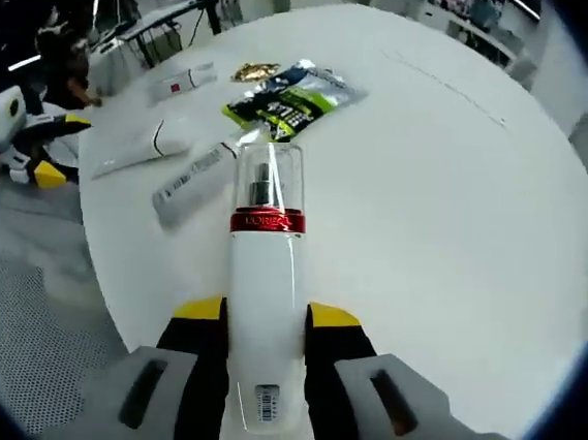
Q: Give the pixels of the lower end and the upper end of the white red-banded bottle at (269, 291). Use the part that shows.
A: (269, 433) and (269, 143)
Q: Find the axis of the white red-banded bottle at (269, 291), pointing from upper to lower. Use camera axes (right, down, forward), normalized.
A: (0.03, 0.96, -0.28)
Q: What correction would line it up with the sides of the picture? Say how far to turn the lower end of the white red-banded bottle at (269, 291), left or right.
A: 0 degrees.
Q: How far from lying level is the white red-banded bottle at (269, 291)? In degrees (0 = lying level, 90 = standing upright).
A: 8 degrees.
